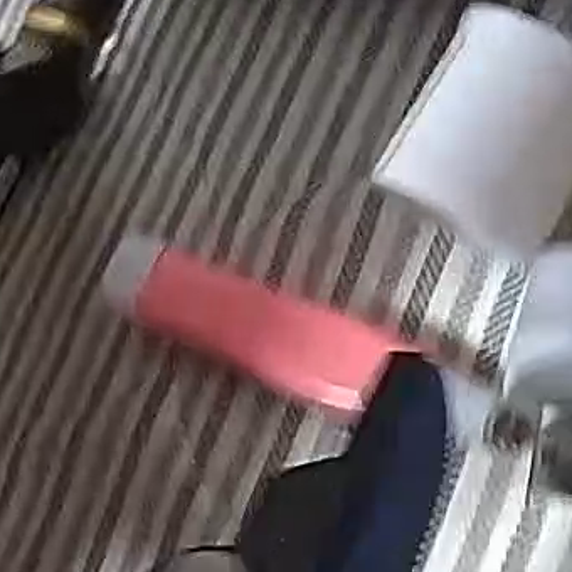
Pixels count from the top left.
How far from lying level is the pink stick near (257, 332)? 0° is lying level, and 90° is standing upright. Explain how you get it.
Ends: right (409, 394); left (108, 264)
Axis, left to right (right, down, forward): x=0.72, y=0.26, z=-0.64
Up: x=-0.56, y=-0.37, z=-0.74
Result: 1°
